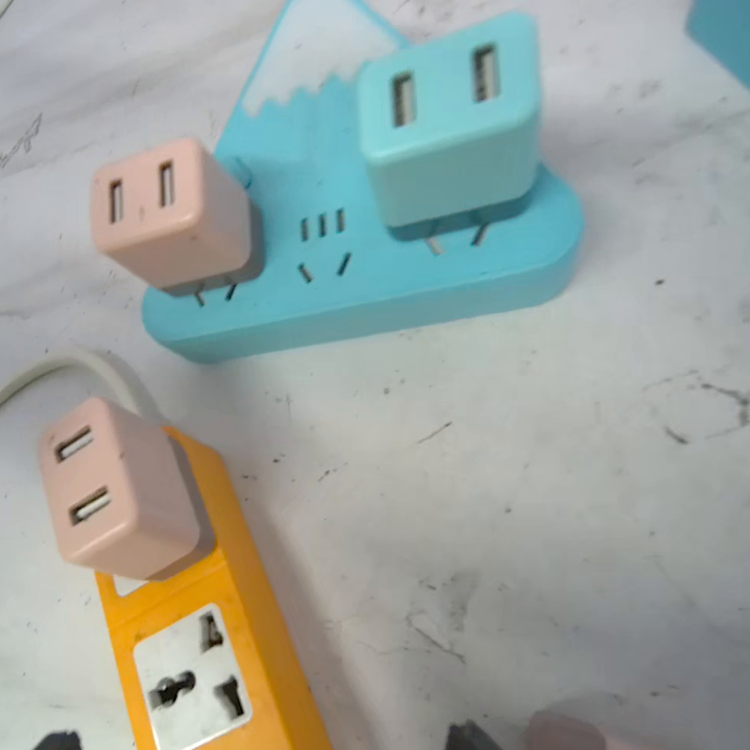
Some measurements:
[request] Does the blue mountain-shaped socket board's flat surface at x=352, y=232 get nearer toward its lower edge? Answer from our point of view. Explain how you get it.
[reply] Normal (right, down, forward): (-0.20, -0.21, -0.96)
Result: yes
